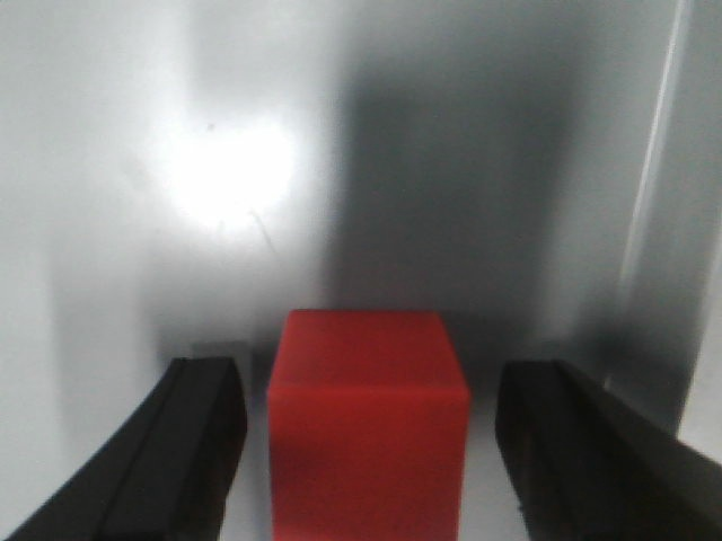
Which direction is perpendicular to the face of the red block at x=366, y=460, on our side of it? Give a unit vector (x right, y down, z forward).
x=0.00, y=0.26, z=-0.97

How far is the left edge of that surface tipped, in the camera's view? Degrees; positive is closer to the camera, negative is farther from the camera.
0

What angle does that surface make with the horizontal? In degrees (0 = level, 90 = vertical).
5 degrees

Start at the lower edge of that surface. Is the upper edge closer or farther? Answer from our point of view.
Closer

